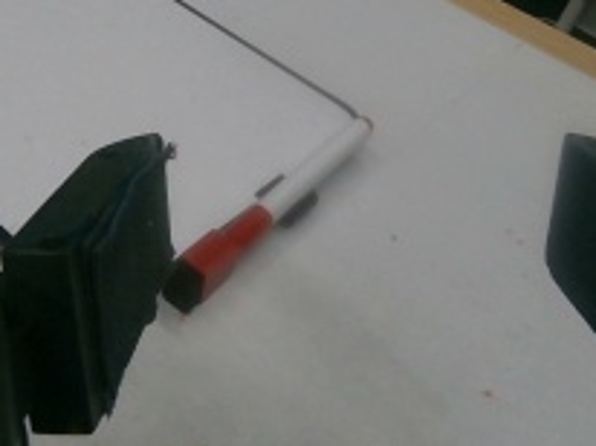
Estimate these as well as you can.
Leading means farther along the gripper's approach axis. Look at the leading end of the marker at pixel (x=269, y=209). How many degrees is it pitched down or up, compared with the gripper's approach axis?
12 degrees up
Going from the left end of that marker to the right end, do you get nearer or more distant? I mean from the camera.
more distant
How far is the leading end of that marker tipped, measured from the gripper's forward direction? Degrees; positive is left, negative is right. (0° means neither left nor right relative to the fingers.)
-31
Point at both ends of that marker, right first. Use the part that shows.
(x=370, y=124) and (x=165, y=298)
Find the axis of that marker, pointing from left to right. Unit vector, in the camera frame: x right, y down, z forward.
x=0.52, y=-0.49, z=0.70
